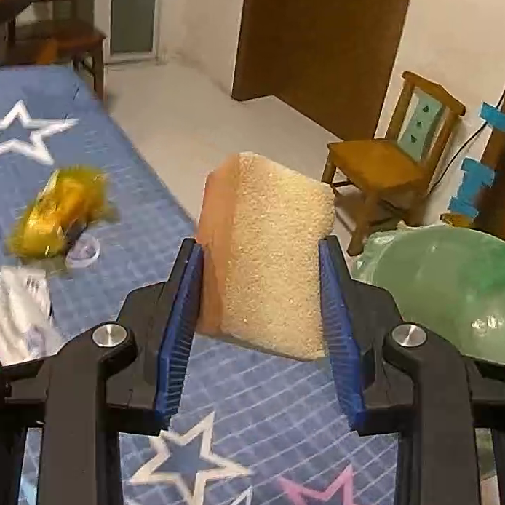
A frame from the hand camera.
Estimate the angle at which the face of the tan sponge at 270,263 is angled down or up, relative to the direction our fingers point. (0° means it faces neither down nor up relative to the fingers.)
up by 41 degrees
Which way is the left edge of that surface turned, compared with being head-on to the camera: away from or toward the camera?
toward the camera
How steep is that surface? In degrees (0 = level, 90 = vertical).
36 degrees
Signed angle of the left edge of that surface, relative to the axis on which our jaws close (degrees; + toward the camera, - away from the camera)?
20
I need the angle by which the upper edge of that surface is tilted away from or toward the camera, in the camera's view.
away from the camera by 9 degrees
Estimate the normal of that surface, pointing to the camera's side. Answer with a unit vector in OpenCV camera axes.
x=0.34, y=-0.17, z=-0.93
